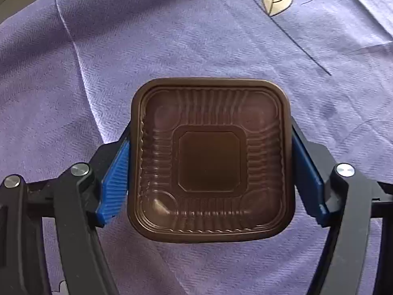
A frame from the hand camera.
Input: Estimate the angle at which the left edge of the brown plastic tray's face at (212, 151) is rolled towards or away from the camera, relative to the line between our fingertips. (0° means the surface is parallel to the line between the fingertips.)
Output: Towards the camera by 1 degree
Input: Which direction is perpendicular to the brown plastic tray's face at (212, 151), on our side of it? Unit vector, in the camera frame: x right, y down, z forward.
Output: x=-0.04, y=-0.01, z=-1.00
